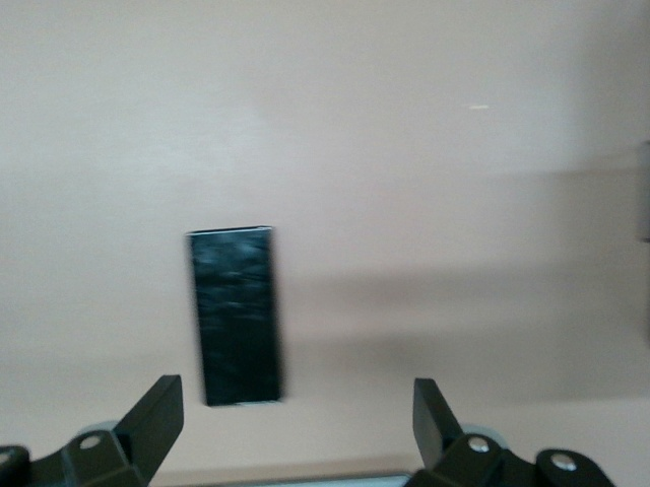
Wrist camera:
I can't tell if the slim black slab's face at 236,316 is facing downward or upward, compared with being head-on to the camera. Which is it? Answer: Downward.
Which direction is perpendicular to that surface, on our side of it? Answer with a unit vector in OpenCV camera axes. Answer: x=0.01, y=0.08, z=-1.00
